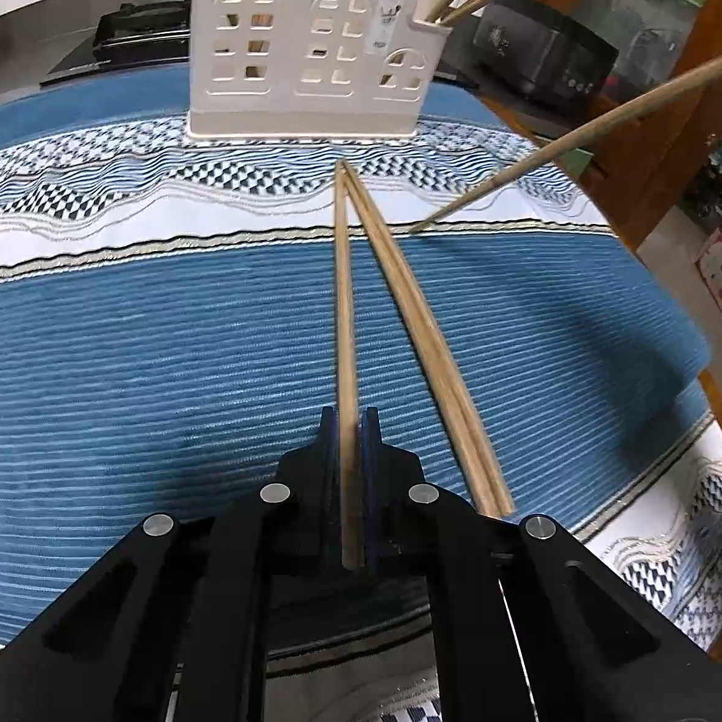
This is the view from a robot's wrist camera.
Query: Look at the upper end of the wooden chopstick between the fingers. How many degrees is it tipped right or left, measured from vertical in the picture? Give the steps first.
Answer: Ends: upper <340, 169>; lower <354, 569>
Result: 2° left
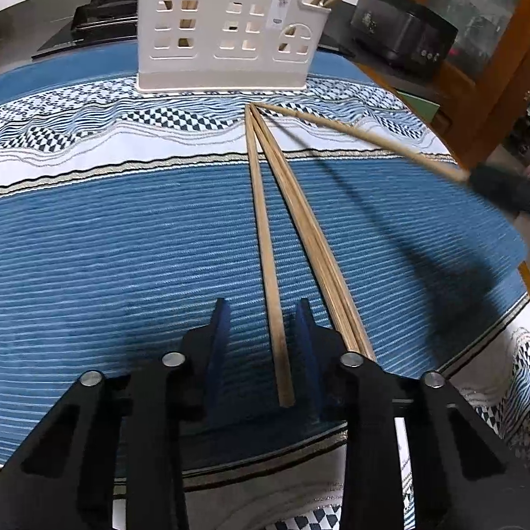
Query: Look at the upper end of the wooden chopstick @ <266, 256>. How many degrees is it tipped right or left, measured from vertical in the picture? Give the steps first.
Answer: Ends: upper <245, 104>; lower <287, 407>
Result: 8° left
